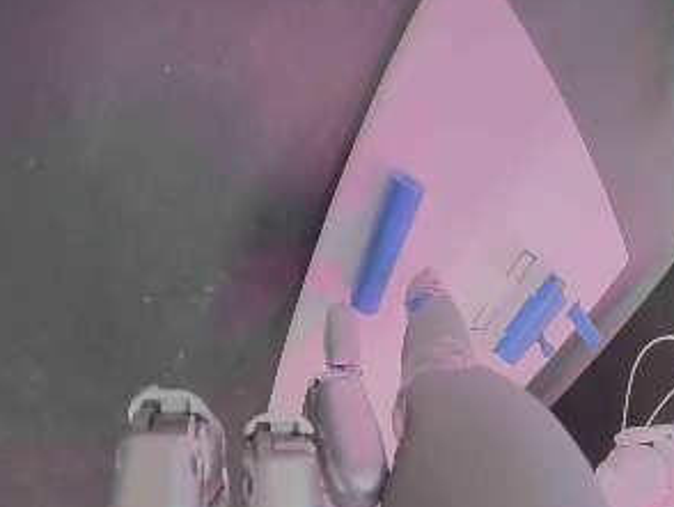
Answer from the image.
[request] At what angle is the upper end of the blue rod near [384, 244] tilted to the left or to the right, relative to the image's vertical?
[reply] 21° right
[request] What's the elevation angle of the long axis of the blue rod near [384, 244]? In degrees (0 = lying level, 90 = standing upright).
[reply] 1°
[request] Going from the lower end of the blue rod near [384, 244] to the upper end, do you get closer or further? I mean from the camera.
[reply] Closer
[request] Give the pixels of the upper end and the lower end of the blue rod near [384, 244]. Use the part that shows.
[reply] [411, 177] and [359, 312]
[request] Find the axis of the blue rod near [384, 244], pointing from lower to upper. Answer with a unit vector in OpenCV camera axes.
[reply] x=0.31, y=-0.83, z=-0.46
